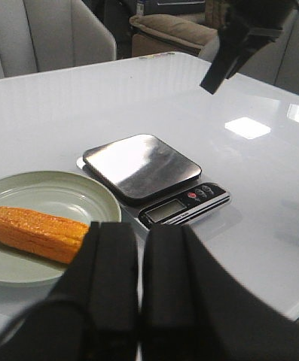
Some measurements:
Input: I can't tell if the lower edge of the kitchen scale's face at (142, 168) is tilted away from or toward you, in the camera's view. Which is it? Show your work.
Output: Normal (right, down, forward): [0.08, -0.81, -0.57]
Result: Toward.
